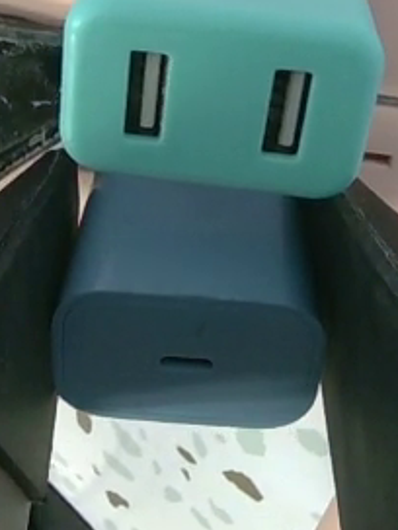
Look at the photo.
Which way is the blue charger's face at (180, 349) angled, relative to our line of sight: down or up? Down
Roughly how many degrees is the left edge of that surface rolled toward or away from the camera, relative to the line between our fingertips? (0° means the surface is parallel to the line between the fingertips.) 0°
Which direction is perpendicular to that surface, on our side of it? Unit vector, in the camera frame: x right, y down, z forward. (-0.01, 0.63, -0.78)
